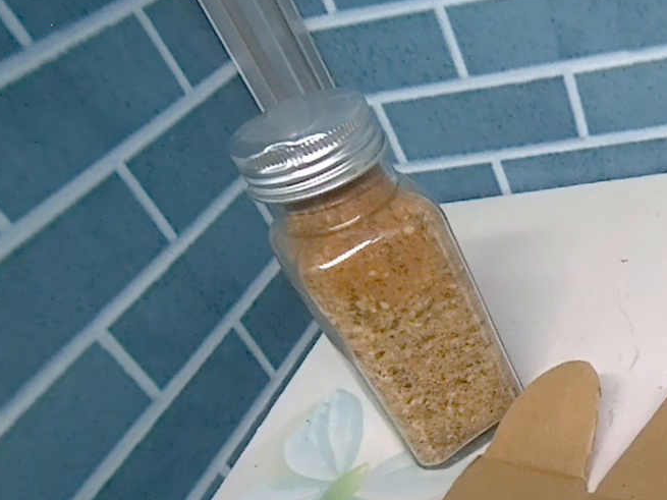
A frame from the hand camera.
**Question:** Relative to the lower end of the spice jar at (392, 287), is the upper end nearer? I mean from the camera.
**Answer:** yes

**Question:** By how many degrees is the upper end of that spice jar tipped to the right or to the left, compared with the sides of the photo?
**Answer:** 30° to the left

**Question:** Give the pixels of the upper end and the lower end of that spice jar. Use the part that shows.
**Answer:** (285, 100) and (480, 441)

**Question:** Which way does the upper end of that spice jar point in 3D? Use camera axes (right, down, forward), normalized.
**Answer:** (-0.47, -0.84, -0.28)

